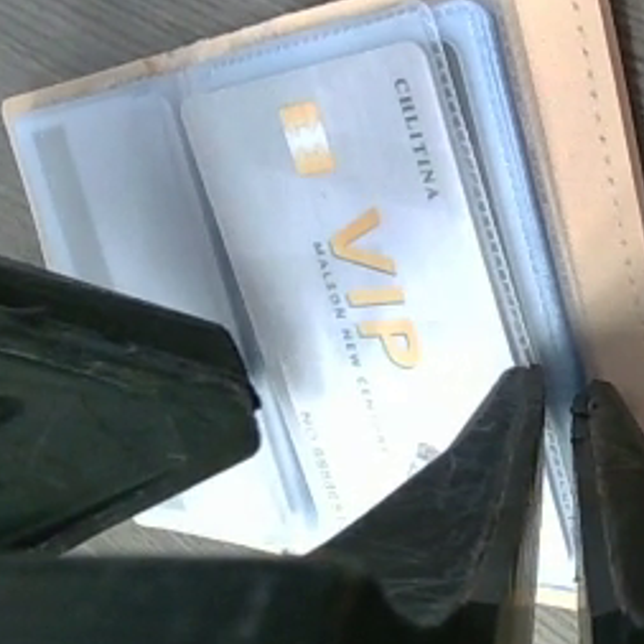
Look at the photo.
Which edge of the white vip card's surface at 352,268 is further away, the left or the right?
left

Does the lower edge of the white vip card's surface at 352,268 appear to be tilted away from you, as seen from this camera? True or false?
true

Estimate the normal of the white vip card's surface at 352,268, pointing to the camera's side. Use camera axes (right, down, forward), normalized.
x=-0.69, y=0.32, z=-0.65

